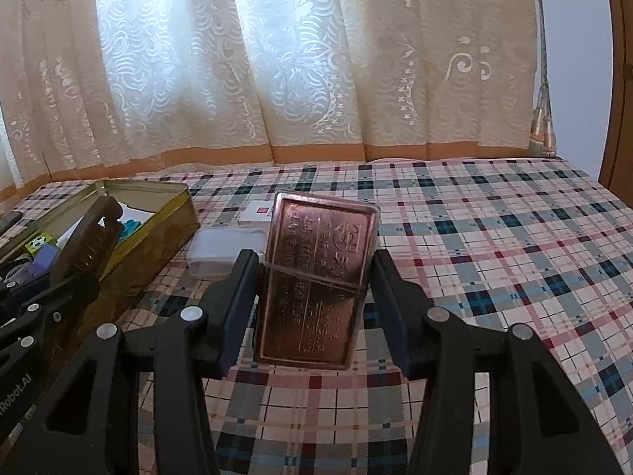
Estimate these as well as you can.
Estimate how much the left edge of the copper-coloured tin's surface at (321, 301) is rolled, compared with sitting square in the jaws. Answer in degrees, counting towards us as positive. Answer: 2
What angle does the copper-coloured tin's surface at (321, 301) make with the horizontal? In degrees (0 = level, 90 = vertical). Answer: 58°
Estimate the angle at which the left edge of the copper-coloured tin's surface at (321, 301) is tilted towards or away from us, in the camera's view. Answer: 4° towards
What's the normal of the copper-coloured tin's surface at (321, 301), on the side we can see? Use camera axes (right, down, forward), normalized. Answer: [0.06, 0.06, -1.00]
